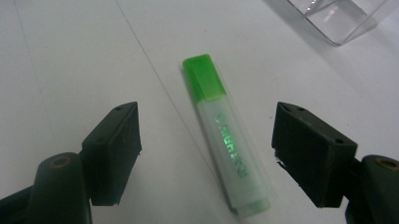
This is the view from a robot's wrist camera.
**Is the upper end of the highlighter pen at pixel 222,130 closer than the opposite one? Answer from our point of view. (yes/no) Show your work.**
Ends: upper 193,56; lower 255,213
Axis, lower to upper (right, down, forward): x=-0.32, y=-0.89, z=0.33
Result: No.

